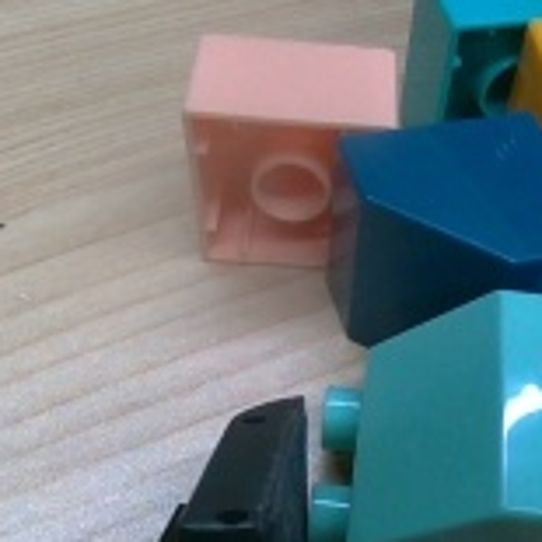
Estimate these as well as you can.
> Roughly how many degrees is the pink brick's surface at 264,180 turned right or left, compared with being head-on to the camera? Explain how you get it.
Normal (right, down, forward): [-0.11, 0.76, -0.64]
Result: 9° left
